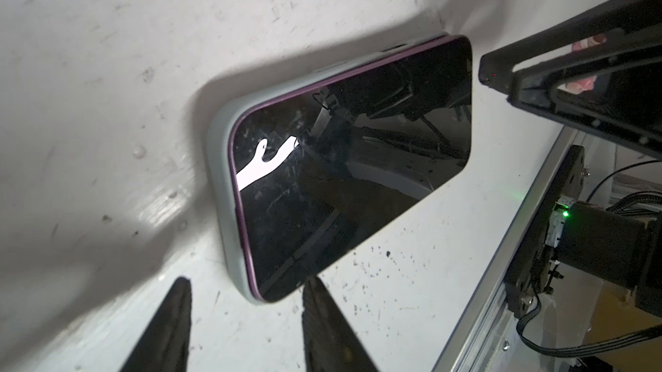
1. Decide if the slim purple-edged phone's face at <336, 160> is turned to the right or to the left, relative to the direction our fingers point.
Right
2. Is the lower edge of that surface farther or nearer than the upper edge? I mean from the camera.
Farther
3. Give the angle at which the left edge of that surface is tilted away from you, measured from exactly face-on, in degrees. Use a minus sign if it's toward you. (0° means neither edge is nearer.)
-48
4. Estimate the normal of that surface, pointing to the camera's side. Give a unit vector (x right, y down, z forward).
[0.70, 0.35, -0.63]
